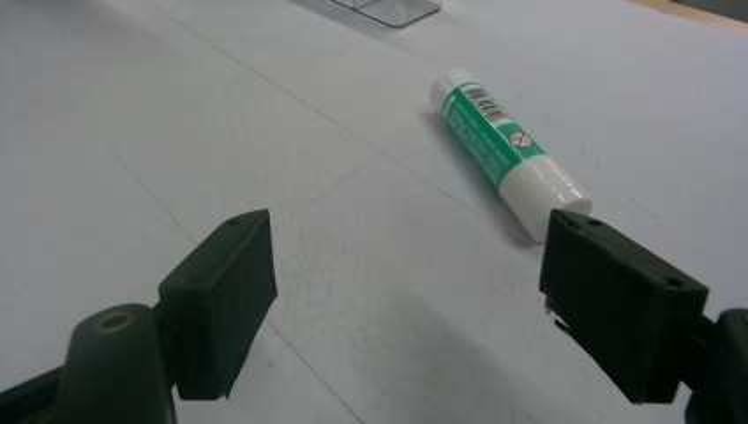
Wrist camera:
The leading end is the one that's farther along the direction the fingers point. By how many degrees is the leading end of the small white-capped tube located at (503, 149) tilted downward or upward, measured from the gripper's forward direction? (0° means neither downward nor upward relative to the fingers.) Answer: upward by 34°
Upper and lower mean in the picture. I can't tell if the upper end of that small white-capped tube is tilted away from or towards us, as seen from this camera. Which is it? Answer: away from us
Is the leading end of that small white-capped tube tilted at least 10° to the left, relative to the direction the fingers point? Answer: yes
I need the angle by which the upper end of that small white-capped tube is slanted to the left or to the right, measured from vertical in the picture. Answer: to the left by 40°
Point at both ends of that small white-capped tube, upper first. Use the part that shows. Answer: (441, 75) and (567, 227)
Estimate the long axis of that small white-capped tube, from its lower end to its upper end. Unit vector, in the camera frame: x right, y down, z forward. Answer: (-0.35, -0.74, 0.57)
